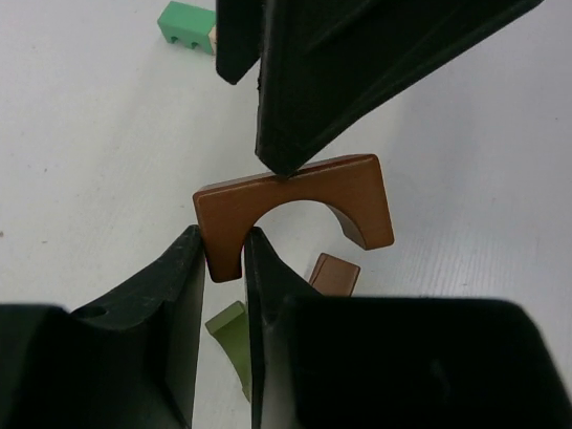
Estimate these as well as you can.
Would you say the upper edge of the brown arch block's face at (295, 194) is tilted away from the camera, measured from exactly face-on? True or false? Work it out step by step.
Normal (right, down, forward): (0.25, 0.30, -0.92)
Result: false

